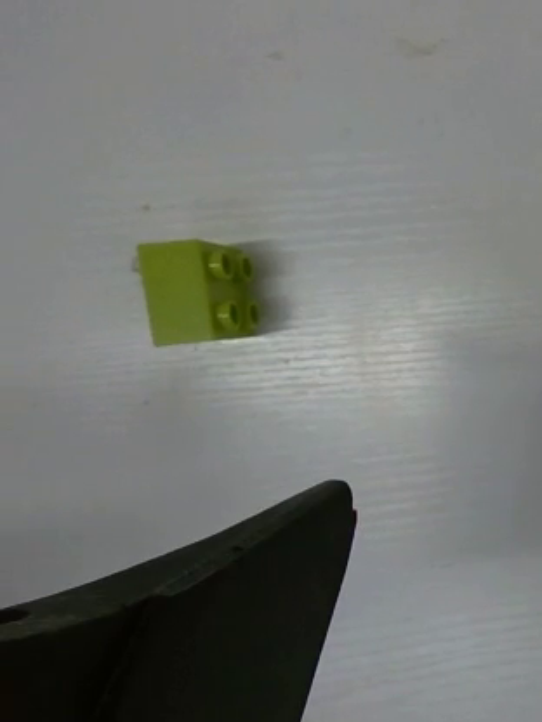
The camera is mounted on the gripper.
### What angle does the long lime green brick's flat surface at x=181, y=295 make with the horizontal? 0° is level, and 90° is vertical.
1 degree

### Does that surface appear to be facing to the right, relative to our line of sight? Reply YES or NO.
NO

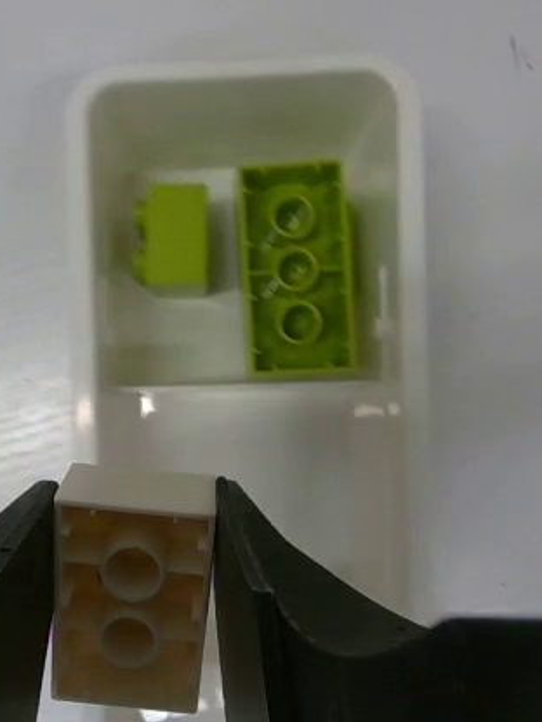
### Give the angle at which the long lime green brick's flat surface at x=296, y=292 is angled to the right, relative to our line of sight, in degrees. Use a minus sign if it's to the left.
4

